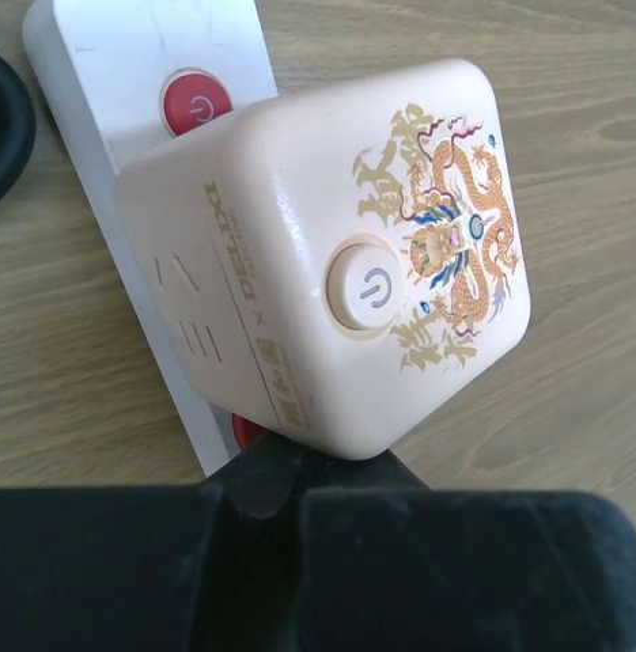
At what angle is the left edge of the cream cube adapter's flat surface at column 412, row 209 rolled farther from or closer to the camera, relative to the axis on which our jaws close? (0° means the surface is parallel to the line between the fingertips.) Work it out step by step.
Normal (right, down, forward): x=0.53, y=0.09, z=-0.85
Line between the fingertips: x=1.00, y=-0.01, z=-0.06
Result: 35° closer.
